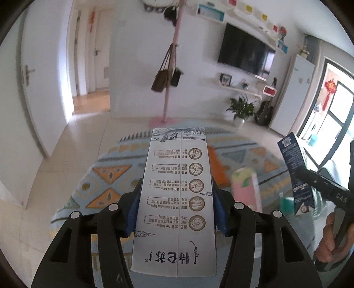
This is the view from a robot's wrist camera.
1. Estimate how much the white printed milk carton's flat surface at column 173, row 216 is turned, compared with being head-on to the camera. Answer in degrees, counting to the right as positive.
-2
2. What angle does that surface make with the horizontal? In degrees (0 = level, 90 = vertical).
10°
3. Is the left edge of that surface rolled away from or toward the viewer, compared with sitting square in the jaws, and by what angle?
away from the viewer by 2°
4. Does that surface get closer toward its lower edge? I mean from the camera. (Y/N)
Y
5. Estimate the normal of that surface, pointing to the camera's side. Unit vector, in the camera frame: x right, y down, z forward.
(-0.02, -0.69, -0.72)
